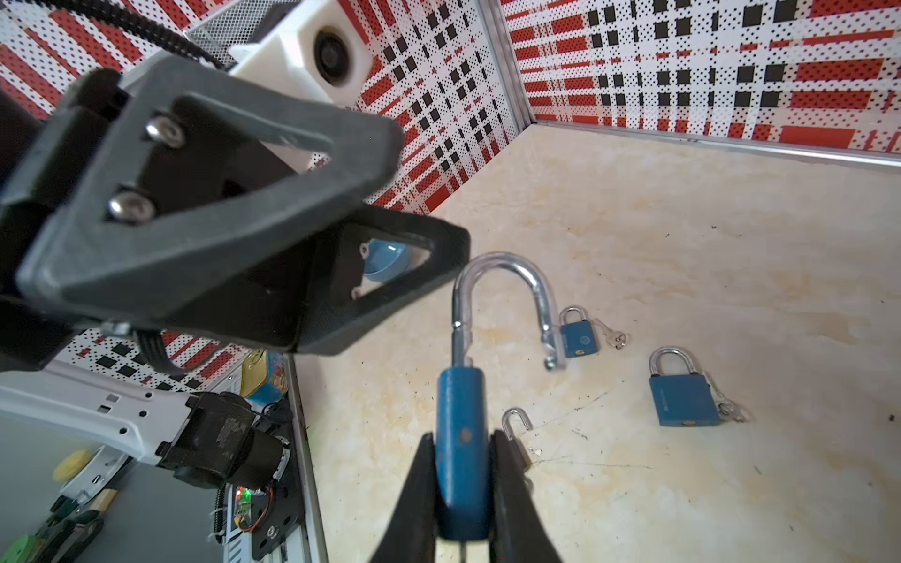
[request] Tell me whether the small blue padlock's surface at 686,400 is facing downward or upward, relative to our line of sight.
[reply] Upward
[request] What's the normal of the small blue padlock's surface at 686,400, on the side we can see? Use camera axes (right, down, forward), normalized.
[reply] [-0.44, -0.62, -0.65]
